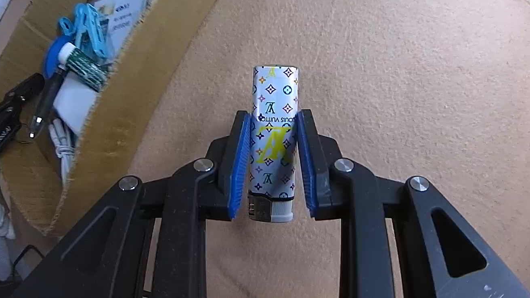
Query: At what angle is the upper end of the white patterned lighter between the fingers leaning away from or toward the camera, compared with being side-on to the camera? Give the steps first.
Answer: Ends: upper [275, 65]; lower [271, 221]
Axis, lower to upper (right, down, forward): [0.03, -1.00, -0.09]
Result: 4° toward
